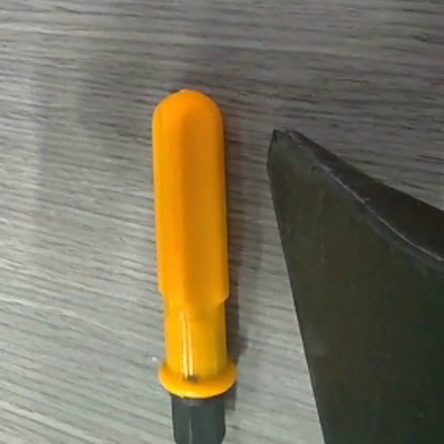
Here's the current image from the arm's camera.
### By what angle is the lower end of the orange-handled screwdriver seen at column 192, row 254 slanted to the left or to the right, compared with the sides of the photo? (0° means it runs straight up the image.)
right by 2°

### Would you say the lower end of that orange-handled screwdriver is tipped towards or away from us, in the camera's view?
away

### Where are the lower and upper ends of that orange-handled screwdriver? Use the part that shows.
column 198, row 443 and column 187, row 90

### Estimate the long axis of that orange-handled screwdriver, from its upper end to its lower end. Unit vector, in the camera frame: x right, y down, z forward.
x=0.01, y=0.96, z=0.28

